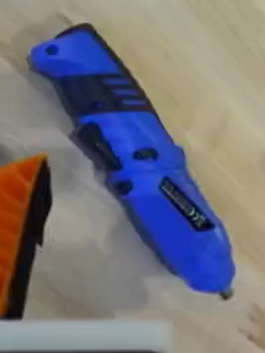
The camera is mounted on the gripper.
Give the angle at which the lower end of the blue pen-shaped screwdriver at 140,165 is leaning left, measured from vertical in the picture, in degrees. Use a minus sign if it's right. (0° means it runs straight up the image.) -31
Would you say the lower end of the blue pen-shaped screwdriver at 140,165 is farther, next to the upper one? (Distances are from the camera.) Yep
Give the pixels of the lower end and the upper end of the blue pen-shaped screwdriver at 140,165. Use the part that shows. 221,302 and 61,30
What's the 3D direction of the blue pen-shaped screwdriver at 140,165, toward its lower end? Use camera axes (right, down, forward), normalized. x=0.49, y=0.82, z=0.28
